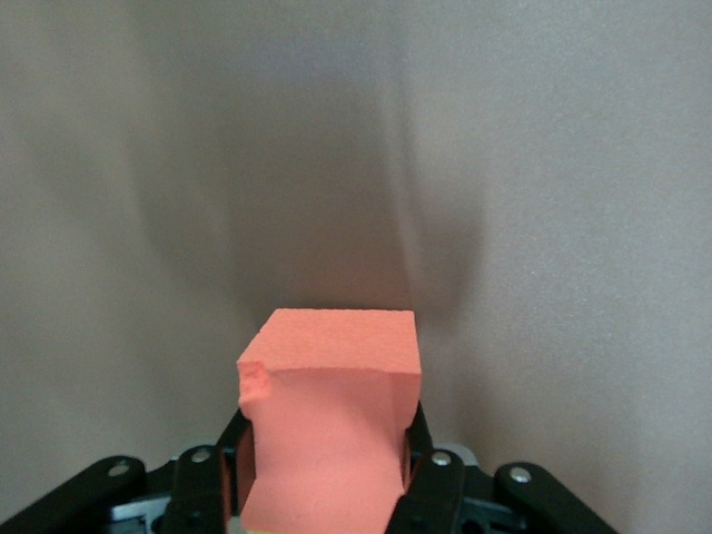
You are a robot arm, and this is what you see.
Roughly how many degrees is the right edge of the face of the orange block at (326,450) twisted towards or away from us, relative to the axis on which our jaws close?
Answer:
Towards us by 3 deg.
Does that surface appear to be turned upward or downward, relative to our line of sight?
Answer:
Downward.
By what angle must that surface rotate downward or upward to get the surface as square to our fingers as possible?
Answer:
Turn it upward by 6 deg.
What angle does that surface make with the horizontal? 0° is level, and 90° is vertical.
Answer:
9 deg.
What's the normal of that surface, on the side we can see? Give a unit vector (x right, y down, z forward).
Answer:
[-0.06, 0.18, -0.98]
